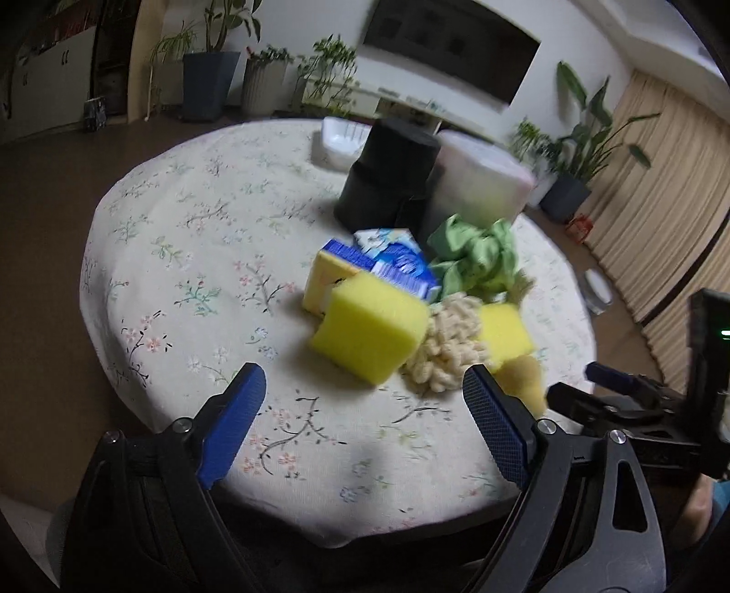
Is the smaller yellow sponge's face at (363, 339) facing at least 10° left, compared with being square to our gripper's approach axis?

Yes.

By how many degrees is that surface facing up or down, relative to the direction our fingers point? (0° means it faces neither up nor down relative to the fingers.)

21° down.

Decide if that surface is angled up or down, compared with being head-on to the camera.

Down.

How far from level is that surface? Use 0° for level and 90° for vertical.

88°.

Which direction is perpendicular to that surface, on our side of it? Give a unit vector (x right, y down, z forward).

x=-0.44, y=0.54, z=-0.72

